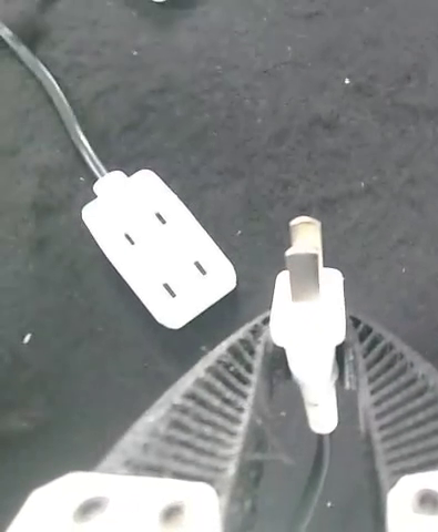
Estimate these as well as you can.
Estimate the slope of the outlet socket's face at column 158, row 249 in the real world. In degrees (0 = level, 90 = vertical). 1 deg.
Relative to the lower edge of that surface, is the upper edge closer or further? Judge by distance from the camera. Further.
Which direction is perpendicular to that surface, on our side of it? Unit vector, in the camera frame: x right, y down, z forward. (-0.10, -0.20, -0.98)
